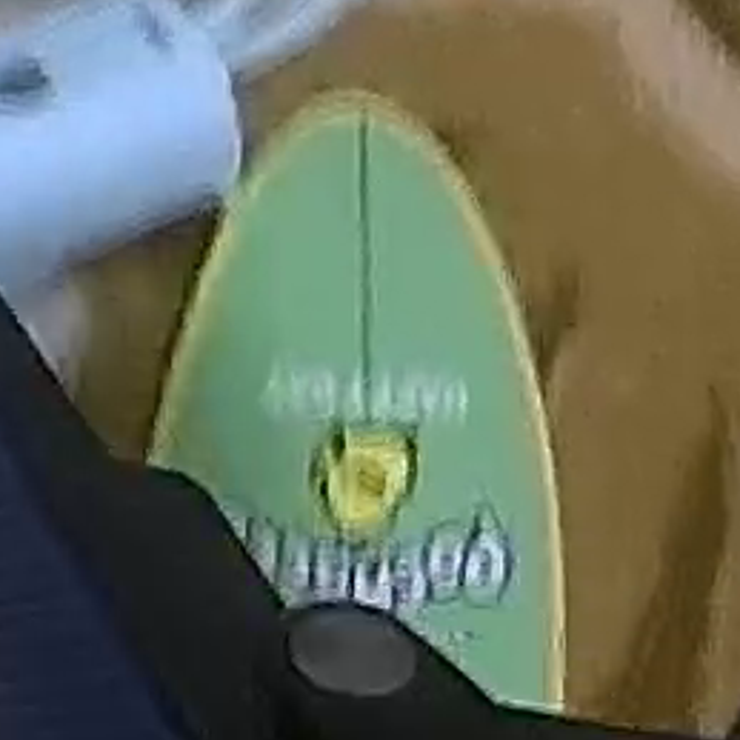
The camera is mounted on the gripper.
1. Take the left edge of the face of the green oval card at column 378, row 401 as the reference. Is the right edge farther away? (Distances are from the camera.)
Yes.
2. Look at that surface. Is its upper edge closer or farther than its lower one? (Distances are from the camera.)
Farther.
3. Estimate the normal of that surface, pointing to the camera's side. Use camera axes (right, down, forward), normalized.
(0.34, -0.35, -0.87)
